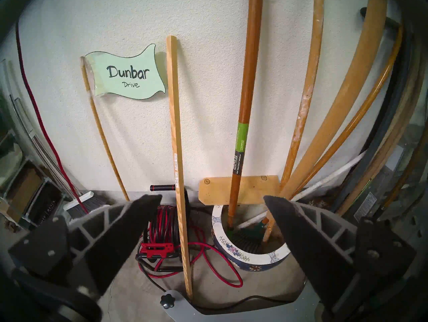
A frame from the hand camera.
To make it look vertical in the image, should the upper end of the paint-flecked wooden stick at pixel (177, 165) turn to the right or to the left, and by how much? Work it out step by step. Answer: Ends: upper (172, 35); lower (191, 299)
Result: turn it to the right by 4 degrees
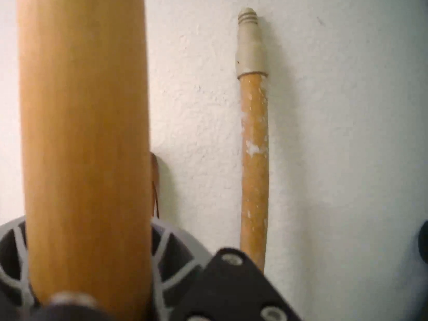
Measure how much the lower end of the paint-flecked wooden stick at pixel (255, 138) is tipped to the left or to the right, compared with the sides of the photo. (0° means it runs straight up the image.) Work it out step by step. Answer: Ends: lower (252, 269); upper (244, 8)
Result: to the right by 2 degrees
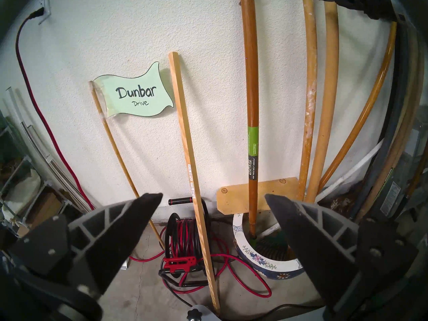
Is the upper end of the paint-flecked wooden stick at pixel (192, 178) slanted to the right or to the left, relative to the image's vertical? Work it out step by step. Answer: Ends: upper (173, 51); lower (219, 314)
Result: to the left
